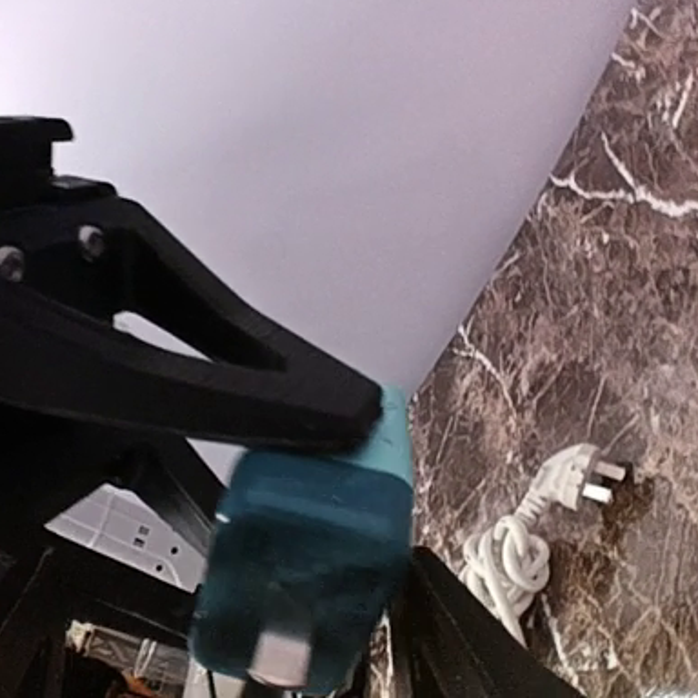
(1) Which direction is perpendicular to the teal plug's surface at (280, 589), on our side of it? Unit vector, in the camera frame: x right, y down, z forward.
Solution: (-0.03, 0.34, -0.94)
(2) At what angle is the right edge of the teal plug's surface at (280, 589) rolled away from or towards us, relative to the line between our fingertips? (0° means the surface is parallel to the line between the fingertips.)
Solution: 12 deg towards.
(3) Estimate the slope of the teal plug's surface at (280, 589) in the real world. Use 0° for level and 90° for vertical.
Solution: 81 deg.
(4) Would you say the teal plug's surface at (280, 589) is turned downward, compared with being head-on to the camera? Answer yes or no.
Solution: Yes.
